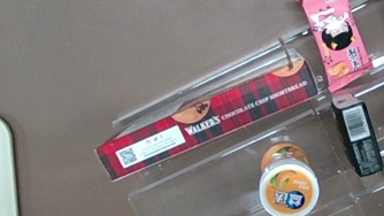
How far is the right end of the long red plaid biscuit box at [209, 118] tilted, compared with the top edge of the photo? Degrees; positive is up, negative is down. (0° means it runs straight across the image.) 23
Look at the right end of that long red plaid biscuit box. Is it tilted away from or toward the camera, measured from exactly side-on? Toward
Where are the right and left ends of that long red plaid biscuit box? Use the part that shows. [312, 76] and [101, 163]
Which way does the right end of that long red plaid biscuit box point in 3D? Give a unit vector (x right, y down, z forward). (0.90, -0.38, -0.23)
